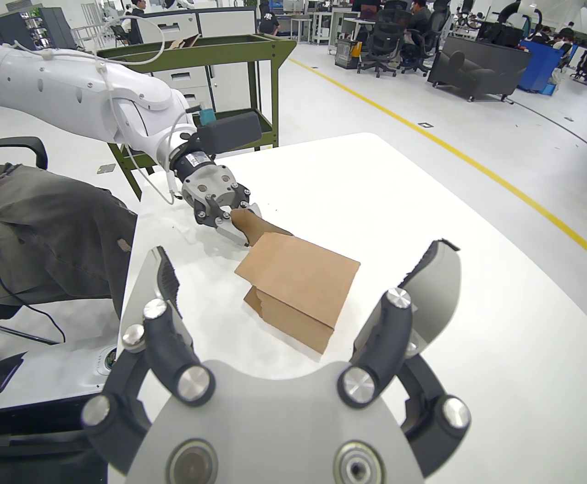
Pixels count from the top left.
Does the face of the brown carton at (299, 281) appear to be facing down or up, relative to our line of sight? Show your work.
Normal (right, down, forward): (-0.03, -0.63, -0.78)
Result: up
